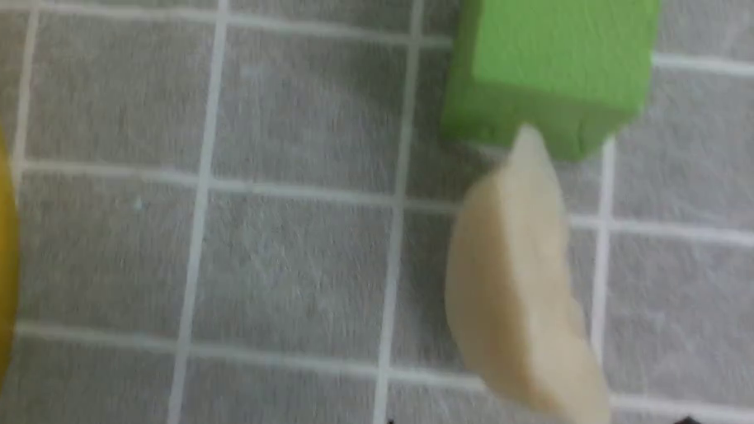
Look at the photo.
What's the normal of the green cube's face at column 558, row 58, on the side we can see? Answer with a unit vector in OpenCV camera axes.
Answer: [0.11, -0.24, -0.96]
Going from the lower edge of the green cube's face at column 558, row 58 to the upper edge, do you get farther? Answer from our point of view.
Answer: Yes.
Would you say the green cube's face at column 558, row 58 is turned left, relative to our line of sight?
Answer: No.
